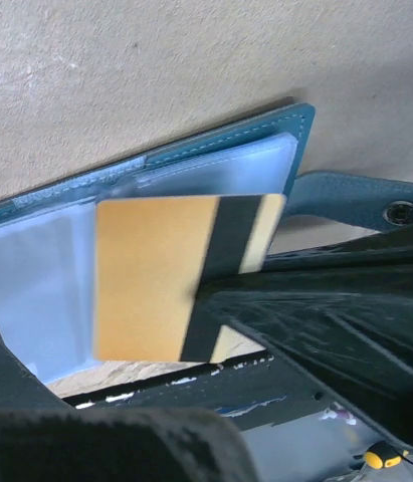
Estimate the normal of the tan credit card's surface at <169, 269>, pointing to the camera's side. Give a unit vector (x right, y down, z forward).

[0.21, 0.60, -0.77]

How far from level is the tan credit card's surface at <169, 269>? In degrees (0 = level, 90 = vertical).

25 degrees

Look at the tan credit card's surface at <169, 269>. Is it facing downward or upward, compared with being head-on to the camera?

downward

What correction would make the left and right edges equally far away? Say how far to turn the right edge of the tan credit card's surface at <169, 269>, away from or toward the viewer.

turn it toward the viewer by 11 degrees

